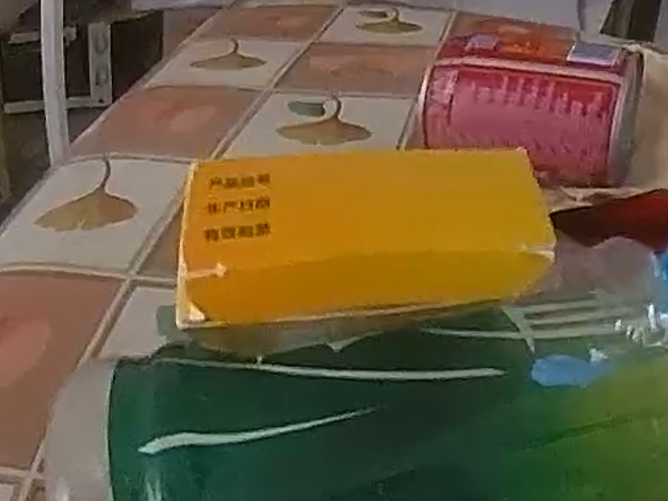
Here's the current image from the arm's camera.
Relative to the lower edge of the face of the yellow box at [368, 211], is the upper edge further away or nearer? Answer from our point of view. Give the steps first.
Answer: Normal (right, down, forward): x=0.05, y=-0.66, z=-0.75
Result: Further away
